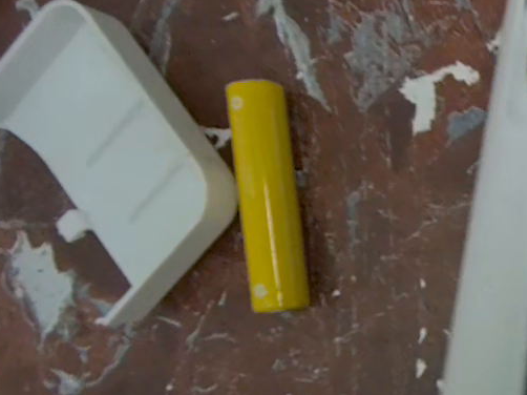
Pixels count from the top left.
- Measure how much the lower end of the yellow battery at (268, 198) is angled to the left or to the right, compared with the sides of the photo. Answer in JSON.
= {"direction": "right", "degrees": 7}
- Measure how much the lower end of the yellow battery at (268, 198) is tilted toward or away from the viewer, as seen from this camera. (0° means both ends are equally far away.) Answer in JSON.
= {"direction": "toward", "degrees": 8}
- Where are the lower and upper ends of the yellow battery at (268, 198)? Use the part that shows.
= (283, 310) and (253, 81)
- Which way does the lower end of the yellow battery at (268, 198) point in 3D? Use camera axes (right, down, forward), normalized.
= x=0.10, y=0.99, z=-0.14
